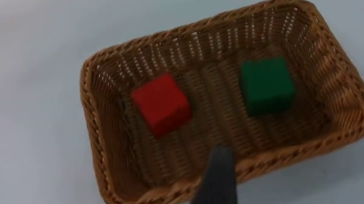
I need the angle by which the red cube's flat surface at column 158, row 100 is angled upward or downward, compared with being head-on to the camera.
24° up.
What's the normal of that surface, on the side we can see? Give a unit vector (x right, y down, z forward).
[-0.06, -0.40, -0.91]
